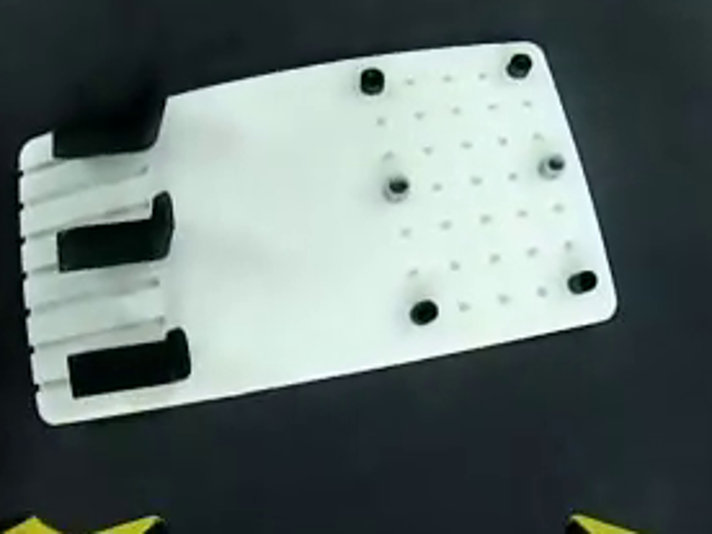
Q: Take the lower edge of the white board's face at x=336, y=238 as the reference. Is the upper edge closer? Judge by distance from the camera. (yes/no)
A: no
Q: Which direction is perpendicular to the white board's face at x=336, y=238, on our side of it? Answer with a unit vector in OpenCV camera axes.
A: x=0.01, y=-0.19, z=-0.98
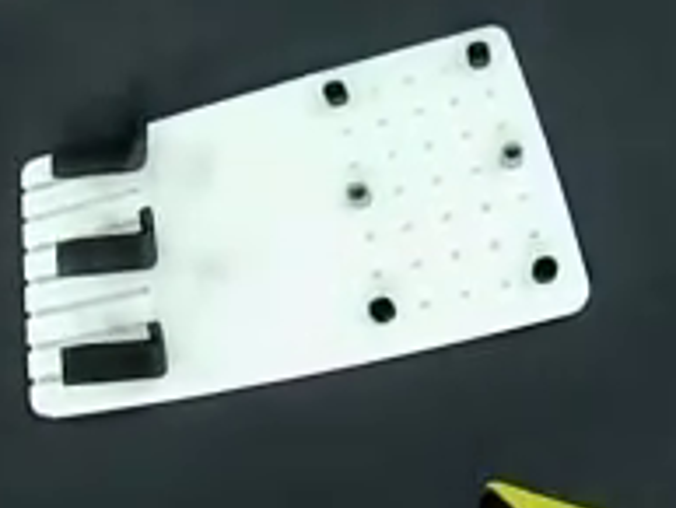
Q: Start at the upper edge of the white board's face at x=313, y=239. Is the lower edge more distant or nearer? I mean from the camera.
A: nearer
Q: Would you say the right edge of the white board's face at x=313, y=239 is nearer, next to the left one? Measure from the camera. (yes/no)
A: yes
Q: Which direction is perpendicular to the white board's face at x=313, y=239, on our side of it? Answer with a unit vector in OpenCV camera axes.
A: x=-0.20, y=-0.27, z=-0.94
